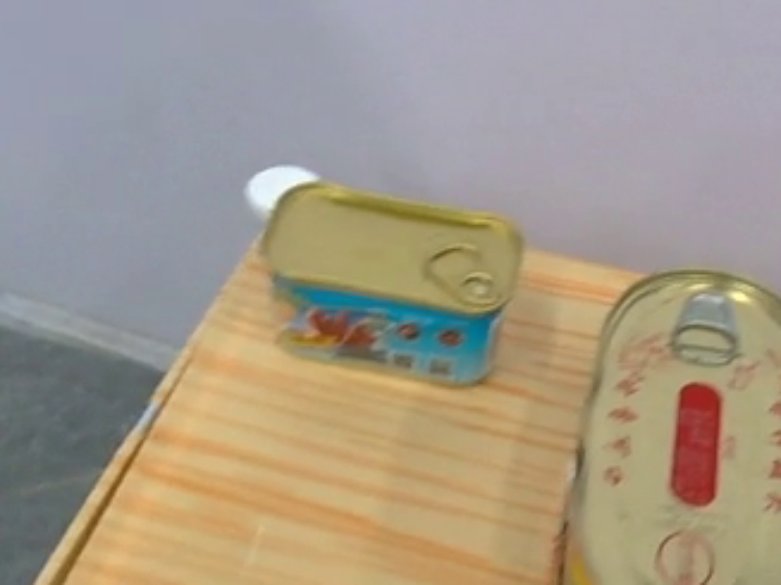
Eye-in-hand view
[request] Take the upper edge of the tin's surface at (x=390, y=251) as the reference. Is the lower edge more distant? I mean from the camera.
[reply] No
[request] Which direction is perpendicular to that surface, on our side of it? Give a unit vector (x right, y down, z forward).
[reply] (0.03, -0.73, -0.68)
